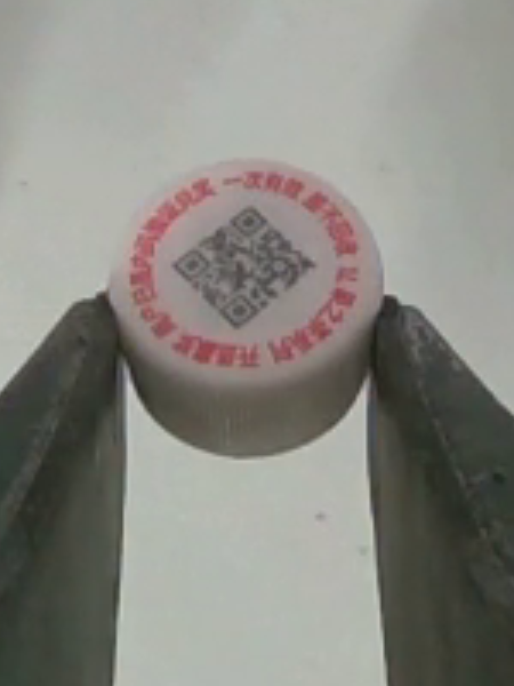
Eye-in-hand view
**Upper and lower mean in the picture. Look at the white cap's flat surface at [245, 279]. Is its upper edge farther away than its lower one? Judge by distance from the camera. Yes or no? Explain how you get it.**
Normal (right, down, forward): x=0.00, y=-0.50, z=-0.86
Result: yes

